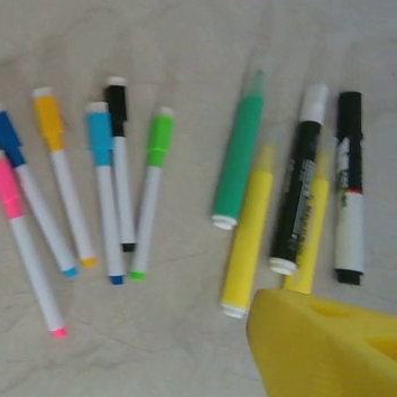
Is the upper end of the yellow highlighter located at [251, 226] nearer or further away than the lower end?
Further away.

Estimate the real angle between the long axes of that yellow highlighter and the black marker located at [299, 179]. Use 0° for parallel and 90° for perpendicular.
1°.

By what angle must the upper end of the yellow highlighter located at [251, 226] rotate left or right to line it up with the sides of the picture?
Turn it left by 12°.

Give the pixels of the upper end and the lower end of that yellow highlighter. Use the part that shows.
[269, 138] and [231, 316]

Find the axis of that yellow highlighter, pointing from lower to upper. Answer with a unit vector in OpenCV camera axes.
[0.24, -0.93, 0.29]

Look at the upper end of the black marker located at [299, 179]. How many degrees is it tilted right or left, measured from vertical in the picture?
Right by 11°.

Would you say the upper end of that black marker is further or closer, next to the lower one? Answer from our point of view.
Further.

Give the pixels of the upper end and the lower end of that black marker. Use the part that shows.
[316, 84] and [281, 274]

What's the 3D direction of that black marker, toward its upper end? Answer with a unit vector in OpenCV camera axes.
[0.24, -0.92, 0.31]

